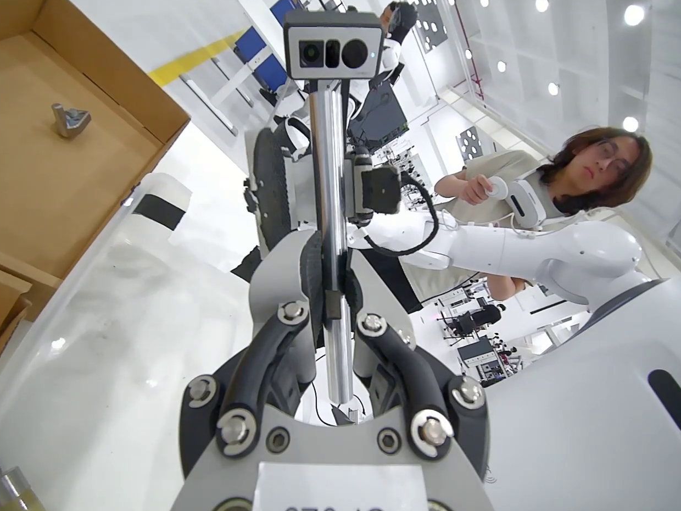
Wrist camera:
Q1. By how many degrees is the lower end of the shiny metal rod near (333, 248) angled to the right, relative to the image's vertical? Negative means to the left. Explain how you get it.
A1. Ends: lower (342, 403); upper (324, 89)
Result: 3

